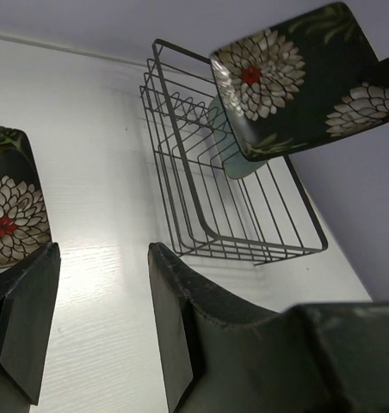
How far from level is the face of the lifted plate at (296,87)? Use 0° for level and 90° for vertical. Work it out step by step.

Normal (right, down, forward): x=-0.09, y=-0.19, z=-0.98
Up: x=0.60, y=-0.50, z=-0.62
Result: 50 deg

